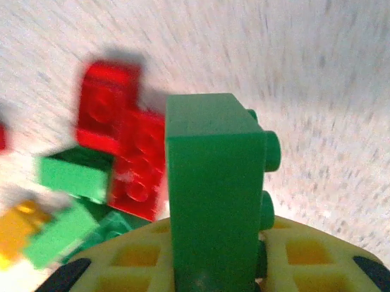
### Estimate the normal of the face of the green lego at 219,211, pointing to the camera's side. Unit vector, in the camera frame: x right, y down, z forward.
x=0.08, y=0.38, z=-0.92

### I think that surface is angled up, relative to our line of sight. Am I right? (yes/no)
no

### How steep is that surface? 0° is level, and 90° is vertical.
22°

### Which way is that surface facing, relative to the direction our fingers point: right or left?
right

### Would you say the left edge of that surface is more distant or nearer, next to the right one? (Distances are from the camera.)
nearer

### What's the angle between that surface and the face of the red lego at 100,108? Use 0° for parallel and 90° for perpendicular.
21°

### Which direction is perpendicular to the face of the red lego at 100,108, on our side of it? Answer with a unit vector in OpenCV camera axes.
x=-0.25, y=0.21, z=-0.95

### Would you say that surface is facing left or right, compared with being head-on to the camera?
left

